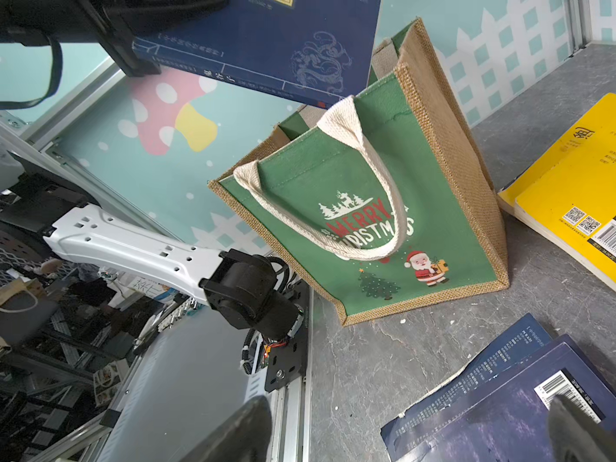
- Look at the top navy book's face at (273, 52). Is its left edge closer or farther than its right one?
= farther
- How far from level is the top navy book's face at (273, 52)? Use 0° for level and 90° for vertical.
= 56°
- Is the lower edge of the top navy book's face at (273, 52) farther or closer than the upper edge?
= closer
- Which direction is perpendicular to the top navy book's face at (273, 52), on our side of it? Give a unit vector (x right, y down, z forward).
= [-0.11, -0.17, -0.98]
